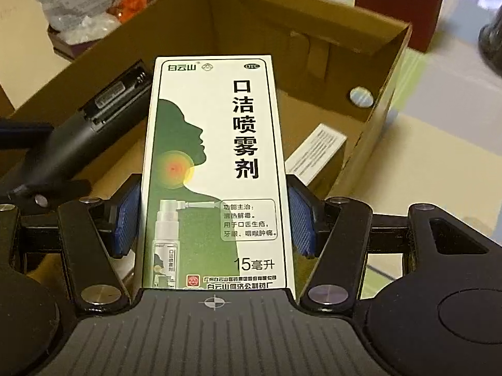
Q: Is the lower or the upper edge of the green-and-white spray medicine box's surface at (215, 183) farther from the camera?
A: the upper edge
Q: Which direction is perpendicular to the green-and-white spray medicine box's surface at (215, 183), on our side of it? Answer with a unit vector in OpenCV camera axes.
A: x=0.05, y=-0.42, z=-0.91
